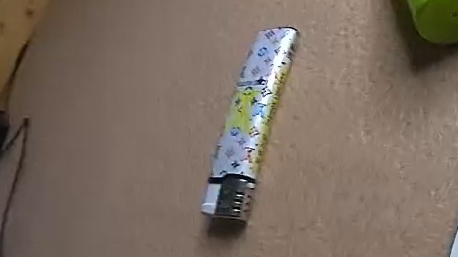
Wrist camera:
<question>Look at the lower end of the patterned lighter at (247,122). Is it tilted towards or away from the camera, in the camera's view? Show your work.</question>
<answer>Ends: lower (222,223); upper (282,24)
Axis, upper to lower (right, down, forward): [-0.28, 0.92, -0.26]
Result: Towards the camera.</answer>
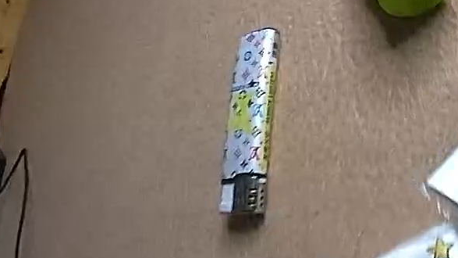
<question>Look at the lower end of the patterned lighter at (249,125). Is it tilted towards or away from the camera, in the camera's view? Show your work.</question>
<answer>Ends: lower (245,225); upper (258,26)
Axis, upper to lower (right, down, forward): [-0.07, 0.96, -0.26]
Result: Towards the camera.</answer>
